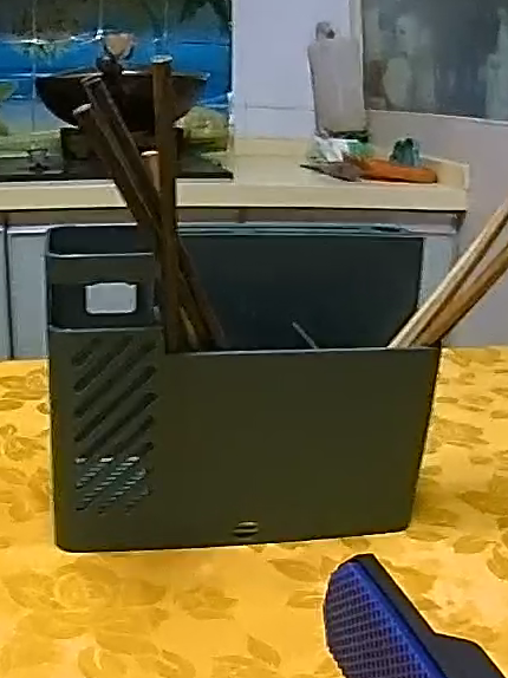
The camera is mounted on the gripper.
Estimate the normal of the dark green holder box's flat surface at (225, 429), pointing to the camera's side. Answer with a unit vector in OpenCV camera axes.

x=0.23, y=0.33, z=-0.92

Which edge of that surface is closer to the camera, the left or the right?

the left edge

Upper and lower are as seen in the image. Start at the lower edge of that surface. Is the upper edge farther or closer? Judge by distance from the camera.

closer

